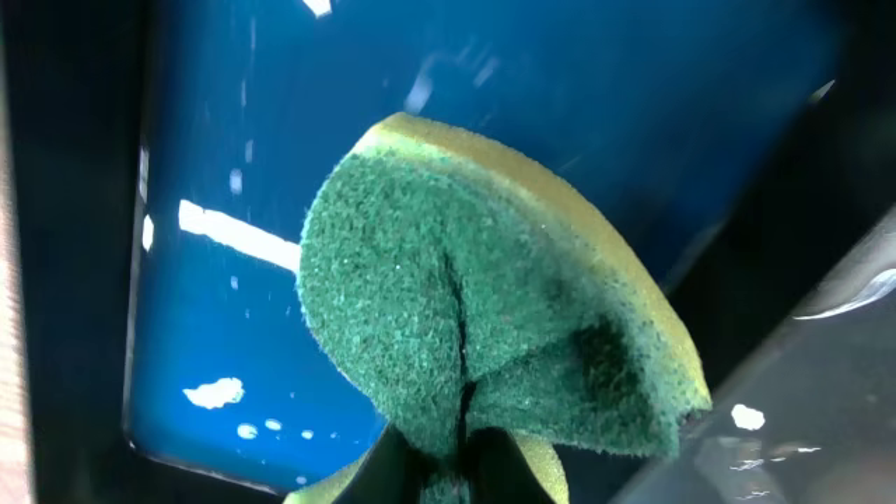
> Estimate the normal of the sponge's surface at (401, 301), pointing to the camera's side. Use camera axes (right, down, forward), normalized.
(-0.13, 0.08, -0.99)
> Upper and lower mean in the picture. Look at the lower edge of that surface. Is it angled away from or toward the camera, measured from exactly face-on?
away
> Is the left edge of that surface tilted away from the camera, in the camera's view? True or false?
true
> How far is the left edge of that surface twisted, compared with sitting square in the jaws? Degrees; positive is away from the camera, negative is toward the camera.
7
